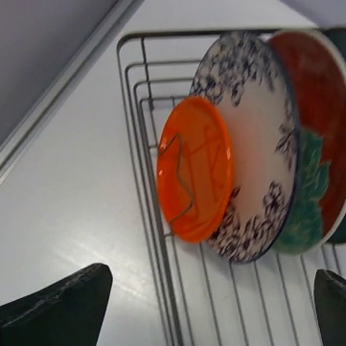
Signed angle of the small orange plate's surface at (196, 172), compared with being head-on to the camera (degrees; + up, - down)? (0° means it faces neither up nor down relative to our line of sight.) 3
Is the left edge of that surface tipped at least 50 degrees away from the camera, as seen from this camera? yep
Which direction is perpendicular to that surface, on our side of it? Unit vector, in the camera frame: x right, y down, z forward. x=-0.88, y=-0.02, z=-0.47
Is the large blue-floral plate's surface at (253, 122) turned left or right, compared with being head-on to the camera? left
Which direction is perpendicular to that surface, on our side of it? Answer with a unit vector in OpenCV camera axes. x=-0.93, y=0.11, z=-0.36
